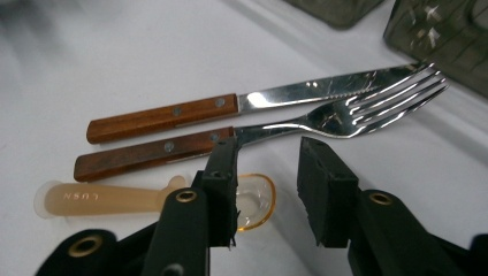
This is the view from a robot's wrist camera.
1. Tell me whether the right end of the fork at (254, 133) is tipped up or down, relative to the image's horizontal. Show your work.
Ends: right (449, 96); left (72, 168)
Result: Up
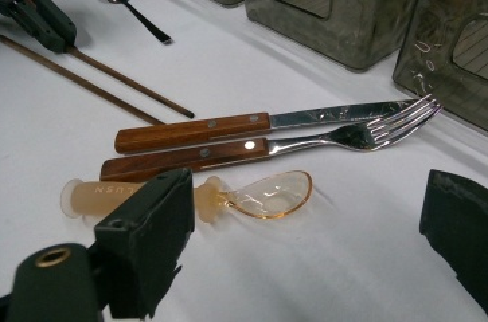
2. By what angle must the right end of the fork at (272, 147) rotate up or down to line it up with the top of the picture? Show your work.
Ends: right (443, 123); left (99, 171)
Result: Turn it down by 8°
